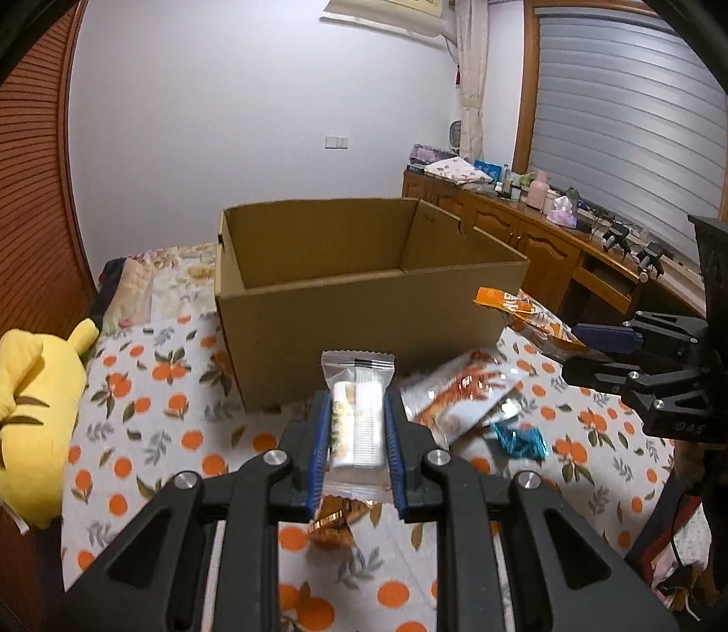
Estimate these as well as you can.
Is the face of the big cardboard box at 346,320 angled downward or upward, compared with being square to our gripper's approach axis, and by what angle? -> 26° downward
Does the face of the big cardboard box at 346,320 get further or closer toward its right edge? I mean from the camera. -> further
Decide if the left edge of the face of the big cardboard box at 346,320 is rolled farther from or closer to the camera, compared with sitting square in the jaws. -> closer to the camera
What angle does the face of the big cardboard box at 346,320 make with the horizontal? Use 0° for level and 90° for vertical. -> 87°
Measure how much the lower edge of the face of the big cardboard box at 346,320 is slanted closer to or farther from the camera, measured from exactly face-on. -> 40° farther from the camera
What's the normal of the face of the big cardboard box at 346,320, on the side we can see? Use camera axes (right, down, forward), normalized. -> x=0.39, y=0.59, z=-0.70
